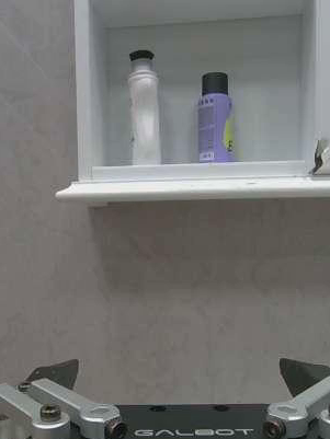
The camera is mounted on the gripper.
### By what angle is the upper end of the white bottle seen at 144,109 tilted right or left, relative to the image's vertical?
3° left.

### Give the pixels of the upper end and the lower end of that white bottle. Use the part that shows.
141,50 and 147,164

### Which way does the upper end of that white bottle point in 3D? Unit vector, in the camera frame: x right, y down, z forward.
x=-0.05, y=-1.00, z=0.03

